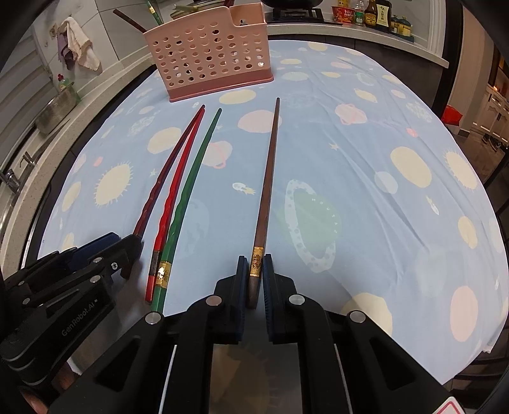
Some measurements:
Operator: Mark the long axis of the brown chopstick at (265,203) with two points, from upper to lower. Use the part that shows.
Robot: (278,97) and (250,308)
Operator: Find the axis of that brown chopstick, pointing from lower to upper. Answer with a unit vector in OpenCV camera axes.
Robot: x=0.14, y=-0.85, z=0.51
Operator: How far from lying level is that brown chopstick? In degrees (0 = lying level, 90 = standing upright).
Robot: 0 degrees
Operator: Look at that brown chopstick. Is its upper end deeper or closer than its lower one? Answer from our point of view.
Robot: Deeper
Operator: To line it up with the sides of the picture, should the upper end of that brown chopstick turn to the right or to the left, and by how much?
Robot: Turn it 8 degrees to the left
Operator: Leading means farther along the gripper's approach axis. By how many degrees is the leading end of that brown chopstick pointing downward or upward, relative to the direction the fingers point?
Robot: 46 degrees upward
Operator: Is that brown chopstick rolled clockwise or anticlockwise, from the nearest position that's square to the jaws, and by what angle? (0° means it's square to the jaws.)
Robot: 11 degrees clockwise
